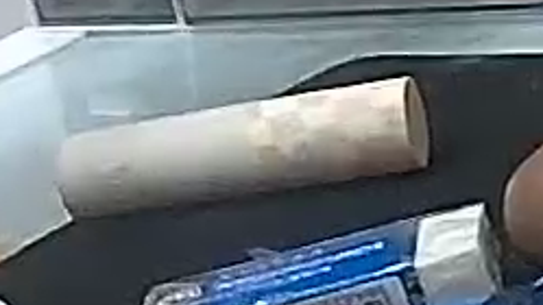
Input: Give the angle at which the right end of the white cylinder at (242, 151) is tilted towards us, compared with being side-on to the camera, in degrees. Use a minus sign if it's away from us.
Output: 20
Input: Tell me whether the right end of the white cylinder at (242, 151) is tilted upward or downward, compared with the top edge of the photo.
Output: up
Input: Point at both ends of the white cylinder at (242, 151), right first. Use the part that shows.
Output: (426, 122) and (58, 179)
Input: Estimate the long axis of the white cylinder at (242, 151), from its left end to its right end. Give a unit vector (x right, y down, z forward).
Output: [0.93, -0.15, -0.33]
